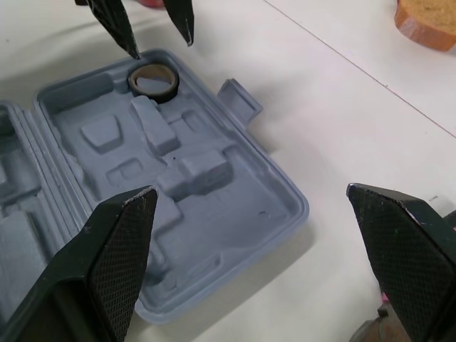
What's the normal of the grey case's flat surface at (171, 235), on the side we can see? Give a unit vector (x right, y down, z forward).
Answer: (0.14, -0.52, -0.84)
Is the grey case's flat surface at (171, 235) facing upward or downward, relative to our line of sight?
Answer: Upward.
